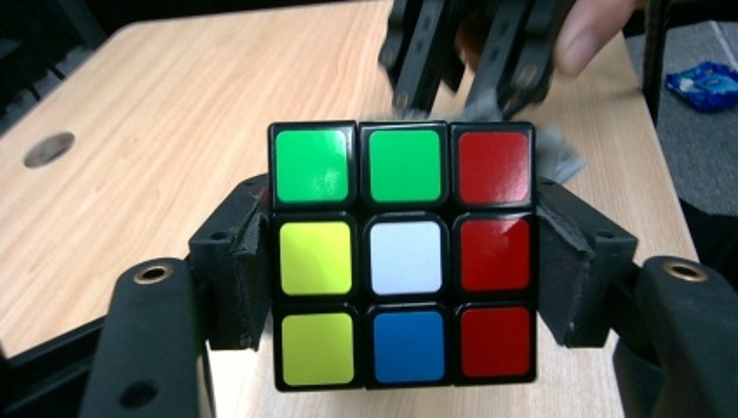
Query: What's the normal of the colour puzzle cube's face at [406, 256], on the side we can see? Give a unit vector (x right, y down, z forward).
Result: [0.01, 0.02, -1.00]
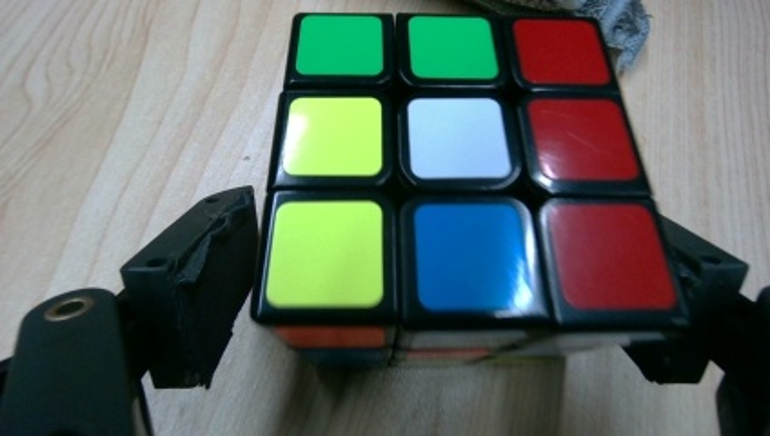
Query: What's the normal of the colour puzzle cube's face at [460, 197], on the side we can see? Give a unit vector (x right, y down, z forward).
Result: [-0.02, -0.40, -0.91]
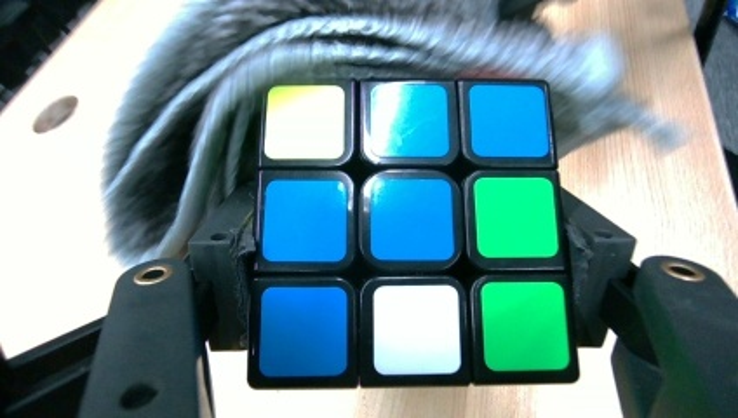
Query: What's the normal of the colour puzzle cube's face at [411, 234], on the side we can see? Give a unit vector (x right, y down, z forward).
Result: [0.00, -0.19, -0.98]
